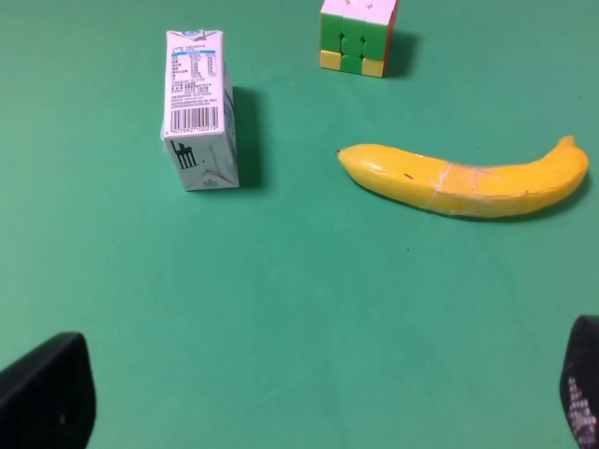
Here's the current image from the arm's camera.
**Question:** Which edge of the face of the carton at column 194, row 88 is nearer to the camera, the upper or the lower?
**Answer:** the lower edge

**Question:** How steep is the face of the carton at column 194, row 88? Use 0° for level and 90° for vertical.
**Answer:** 1°

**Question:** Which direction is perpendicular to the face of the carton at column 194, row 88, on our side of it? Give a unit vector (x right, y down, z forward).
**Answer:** x=-0.01, y=-0.52, z=-0.86

